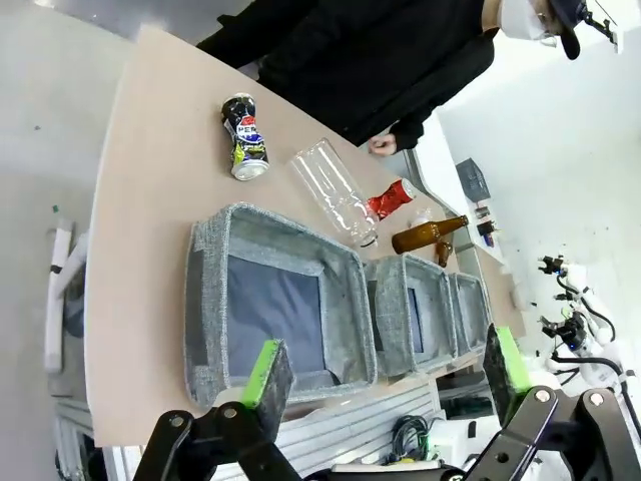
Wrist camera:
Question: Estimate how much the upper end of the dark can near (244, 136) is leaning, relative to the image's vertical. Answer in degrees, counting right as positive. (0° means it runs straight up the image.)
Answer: -15

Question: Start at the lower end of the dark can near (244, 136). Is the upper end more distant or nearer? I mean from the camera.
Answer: more distant

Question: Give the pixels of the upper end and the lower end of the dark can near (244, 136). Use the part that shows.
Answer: (233, 94) and (256, 178)

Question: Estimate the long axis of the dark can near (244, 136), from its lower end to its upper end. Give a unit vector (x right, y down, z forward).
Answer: (-0.31, -0.94, 0.17)

